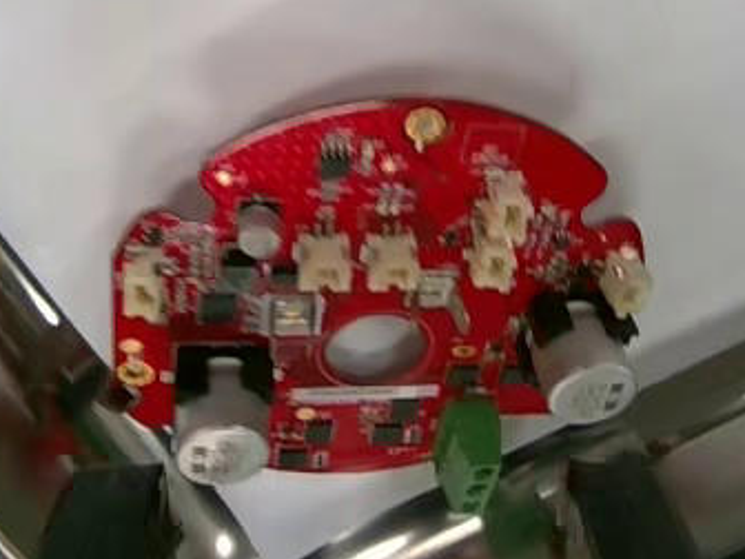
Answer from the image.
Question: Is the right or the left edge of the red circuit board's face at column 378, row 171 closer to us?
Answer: Left.

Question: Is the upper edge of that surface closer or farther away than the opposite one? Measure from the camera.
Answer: Closer.

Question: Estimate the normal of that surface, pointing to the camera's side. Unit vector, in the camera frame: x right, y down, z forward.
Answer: (0.16, 0.70, -0.70)

